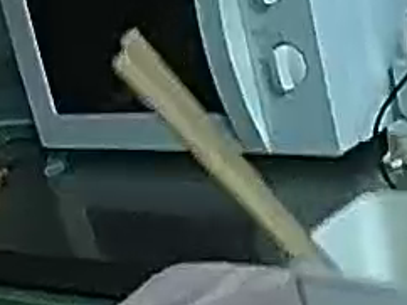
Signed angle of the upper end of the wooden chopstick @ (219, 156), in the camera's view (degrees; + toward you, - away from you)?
14
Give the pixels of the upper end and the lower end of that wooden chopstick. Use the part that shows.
(118, 40) and (322, 272)
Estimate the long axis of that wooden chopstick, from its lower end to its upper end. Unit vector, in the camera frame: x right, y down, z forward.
(-0.65, -0.72, -0.22)
